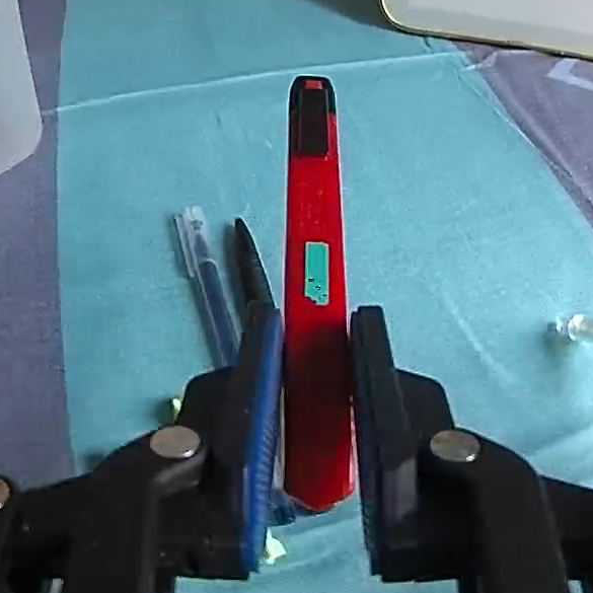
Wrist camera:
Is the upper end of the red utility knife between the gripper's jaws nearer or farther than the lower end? farther
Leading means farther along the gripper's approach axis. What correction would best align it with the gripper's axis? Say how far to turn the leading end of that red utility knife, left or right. turn it 2 degrees right
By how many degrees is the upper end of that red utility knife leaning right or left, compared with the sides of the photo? 2 degrees left
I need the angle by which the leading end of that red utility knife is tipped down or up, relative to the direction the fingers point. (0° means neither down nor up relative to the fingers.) 33 degrees up
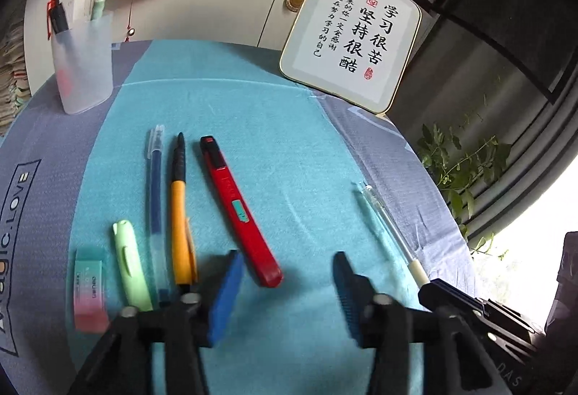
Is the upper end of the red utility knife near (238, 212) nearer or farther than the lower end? farther
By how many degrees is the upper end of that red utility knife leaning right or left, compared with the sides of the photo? 25 degrees left
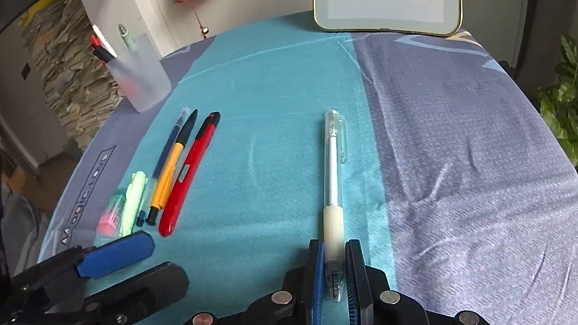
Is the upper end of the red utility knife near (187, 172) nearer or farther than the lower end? farther
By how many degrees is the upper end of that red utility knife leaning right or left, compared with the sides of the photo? 23 degrees right
